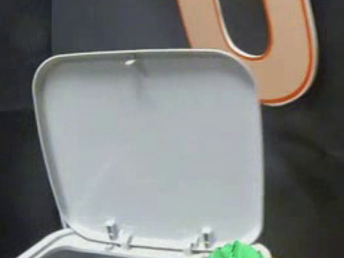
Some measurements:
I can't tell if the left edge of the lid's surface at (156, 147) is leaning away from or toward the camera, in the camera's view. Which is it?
Away
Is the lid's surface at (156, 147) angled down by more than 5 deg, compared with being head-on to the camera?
Yes
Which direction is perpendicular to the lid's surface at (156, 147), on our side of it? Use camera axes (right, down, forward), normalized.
[-0.23, 0.30, -0.92]
